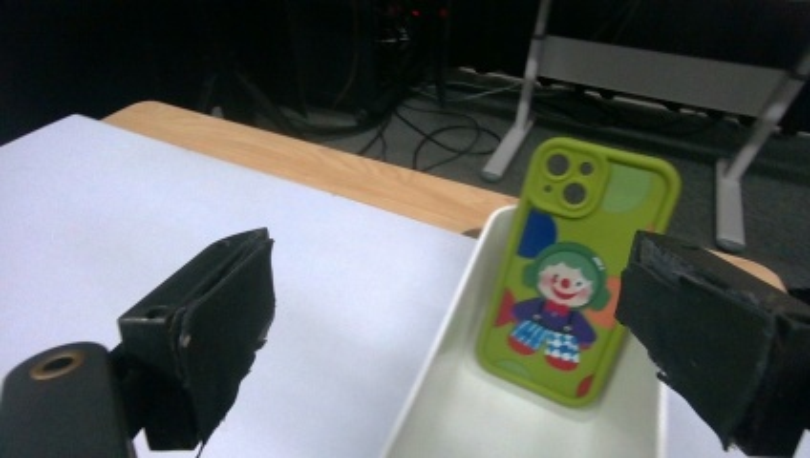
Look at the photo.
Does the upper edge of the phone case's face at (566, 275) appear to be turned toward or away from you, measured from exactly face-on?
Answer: toward
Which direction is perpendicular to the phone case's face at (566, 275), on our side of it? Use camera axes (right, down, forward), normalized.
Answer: [-0.39, 0.17, -0.90]
